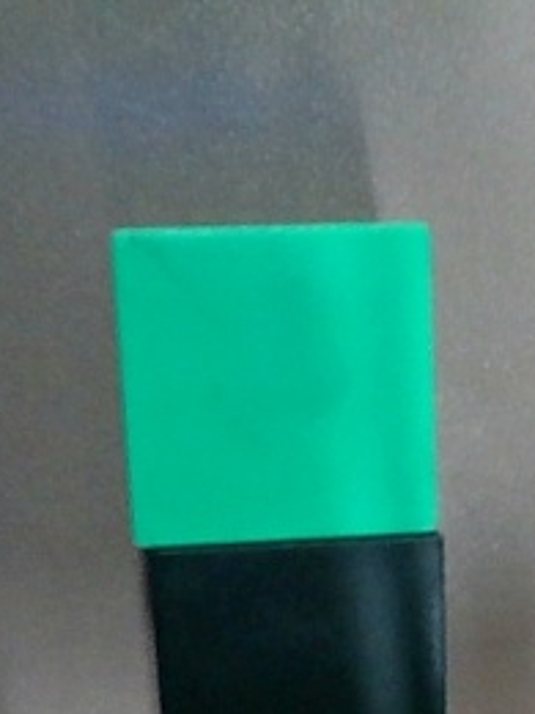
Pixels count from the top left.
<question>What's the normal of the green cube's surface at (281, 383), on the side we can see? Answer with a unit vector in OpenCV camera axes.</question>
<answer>x=0.02, y=-0.02, z=-1.00</answer>
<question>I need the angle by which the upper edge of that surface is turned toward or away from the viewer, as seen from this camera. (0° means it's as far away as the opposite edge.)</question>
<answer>0 degrees</answer>
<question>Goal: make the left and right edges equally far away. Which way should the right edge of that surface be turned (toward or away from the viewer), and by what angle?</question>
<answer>Turn it toward the viewer by 2 degrees</answer>
